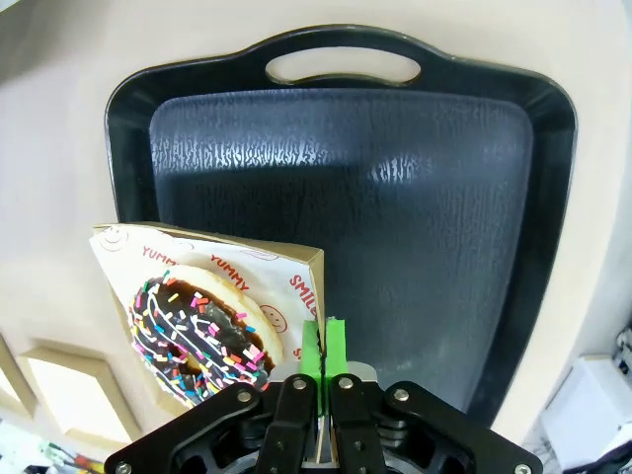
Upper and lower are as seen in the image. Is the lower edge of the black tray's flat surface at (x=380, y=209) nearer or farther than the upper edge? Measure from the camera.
farther
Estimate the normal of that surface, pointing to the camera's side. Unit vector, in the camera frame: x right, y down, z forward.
x=-0.06, y=0.38, z=-0.92
